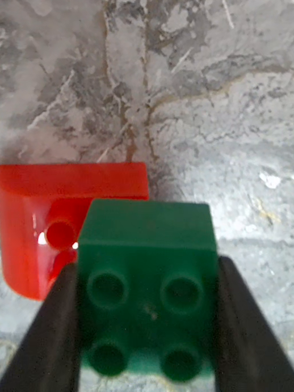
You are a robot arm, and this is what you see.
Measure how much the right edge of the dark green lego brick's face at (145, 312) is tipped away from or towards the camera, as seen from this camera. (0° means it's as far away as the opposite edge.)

4 degrees towards.

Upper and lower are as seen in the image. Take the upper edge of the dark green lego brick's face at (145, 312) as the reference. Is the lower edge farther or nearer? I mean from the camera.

Farther.

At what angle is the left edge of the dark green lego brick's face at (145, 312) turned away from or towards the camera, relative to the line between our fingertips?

3 degrees away.

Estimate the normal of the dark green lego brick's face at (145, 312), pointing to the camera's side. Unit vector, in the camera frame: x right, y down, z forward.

[-0.05, 0.38, -0.92]

